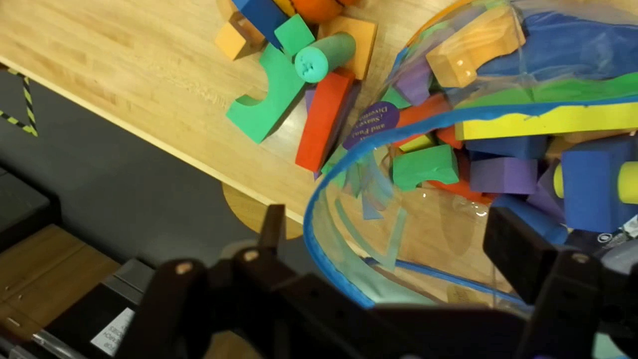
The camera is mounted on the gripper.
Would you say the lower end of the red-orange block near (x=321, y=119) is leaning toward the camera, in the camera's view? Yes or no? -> no
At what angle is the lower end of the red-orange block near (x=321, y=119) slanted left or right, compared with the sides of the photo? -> 18° left
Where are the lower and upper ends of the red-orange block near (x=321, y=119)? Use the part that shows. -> (x=305, y=169) and (x=338, y=66)
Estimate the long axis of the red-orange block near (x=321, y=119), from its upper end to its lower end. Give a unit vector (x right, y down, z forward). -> [-0.28, 0.80, 0.53]
